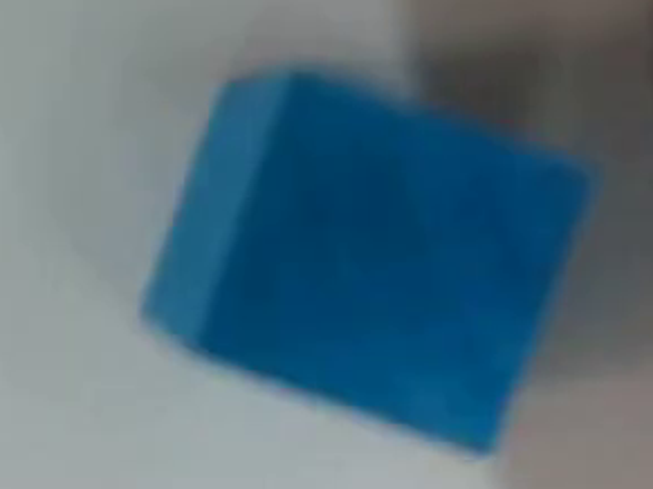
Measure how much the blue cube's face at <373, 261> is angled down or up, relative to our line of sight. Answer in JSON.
{"direction": "down", "degrees": 3}

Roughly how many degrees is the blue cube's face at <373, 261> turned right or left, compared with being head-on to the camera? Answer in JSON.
{"direction": "right", "degrees": 17}

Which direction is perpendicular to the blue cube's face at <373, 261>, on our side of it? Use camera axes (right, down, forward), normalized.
[0.27, 0.05, -0.96]

